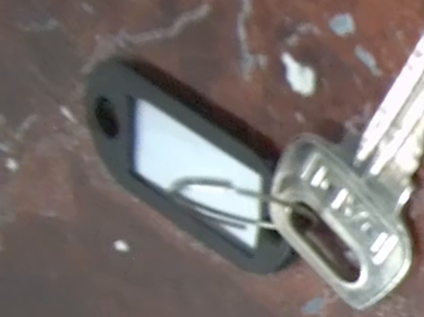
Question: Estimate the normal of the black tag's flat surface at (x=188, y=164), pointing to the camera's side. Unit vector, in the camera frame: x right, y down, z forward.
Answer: [-0.85, 0.12, -0.52]

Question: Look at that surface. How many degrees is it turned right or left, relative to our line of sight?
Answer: 60° left

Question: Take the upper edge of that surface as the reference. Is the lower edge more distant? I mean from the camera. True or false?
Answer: True

